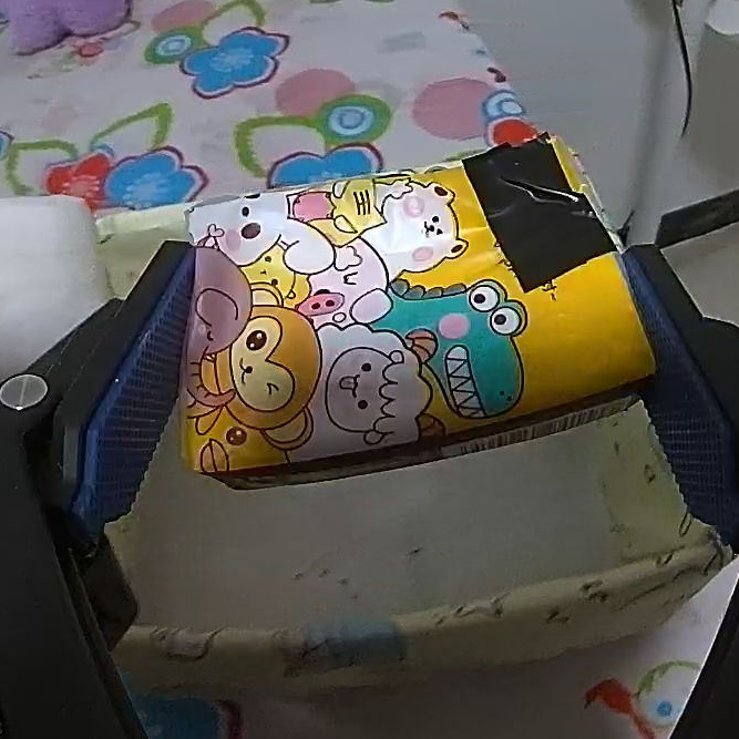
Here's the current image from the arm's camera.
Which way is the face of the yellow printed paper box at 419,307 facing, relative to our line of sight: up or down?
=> up
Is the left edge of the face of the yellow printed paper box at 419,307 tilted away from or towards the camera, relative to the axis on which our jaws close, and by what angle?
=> away from the camera by 8°
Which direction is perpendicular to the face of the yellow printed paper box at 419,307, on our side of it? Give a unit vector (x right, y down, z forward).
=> x=-0.18, y=-0.36, z=-0.92
